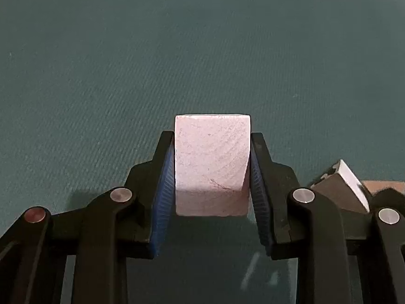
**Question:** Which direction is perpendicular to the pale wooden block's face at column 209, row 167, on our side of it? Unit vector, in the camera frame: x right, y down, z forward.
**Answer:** (-0.10, 0.19, -0.98)

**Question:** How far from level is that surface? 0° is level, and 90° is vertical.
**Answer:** 36 degrees.

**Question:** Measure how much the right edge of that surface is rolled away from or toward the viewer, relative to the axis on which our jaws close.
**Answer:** 5 degrees toward.

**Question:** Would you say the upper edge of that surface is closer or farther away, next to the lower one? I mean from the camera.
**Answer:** Closer.

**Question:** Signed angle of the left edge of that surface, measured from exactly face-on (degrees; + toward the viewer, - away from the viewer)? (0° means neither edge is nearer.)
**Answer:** -4

